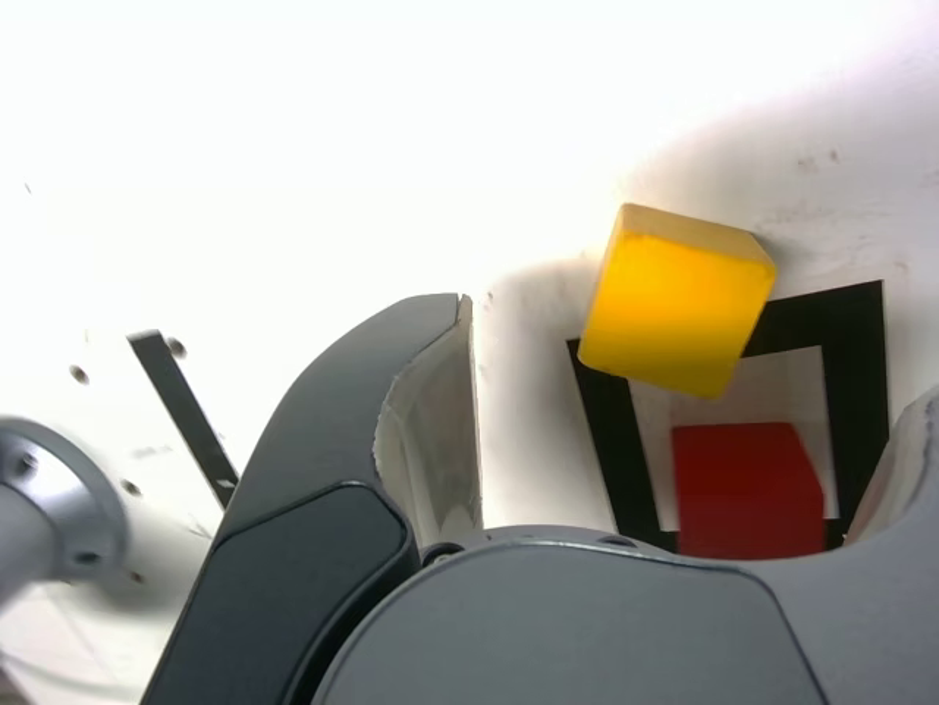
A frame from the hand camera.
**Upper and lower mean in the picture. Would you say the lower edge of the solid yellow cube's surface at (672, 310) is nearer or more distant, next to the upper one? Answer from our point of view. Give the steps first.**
Normal (right, down, forward): x=-0.24, y=0.39, z=-0.89
Result: More distant.

